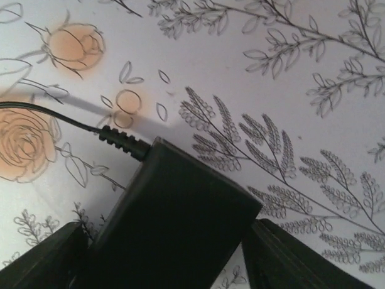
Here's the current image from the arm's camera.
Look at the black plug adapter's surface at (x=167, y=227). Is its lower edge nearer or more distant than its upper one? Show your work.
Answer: Normal (right, down, forward): (0.13, 0.14, -0.98)
Result: more distant
